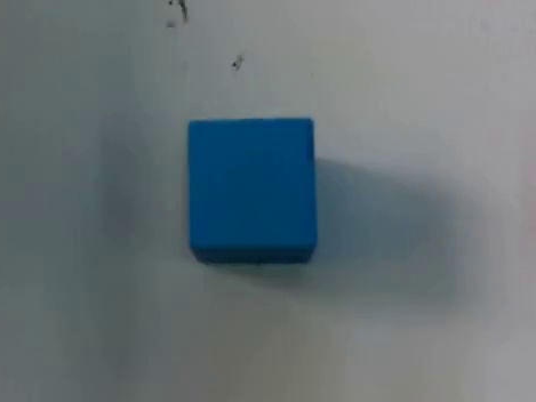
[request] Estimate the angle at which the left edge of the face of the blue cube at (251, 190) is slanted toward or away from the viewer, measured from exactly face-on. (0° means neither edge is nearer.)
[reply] away by 1 degree
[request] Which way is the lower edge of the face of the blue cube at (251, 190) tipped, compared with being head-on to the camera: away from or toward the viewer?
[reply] toward
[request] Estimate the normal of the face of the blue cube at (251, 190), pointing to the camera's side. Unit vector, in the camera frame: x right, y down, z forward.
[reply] (0.01, -0.27, -0.96)
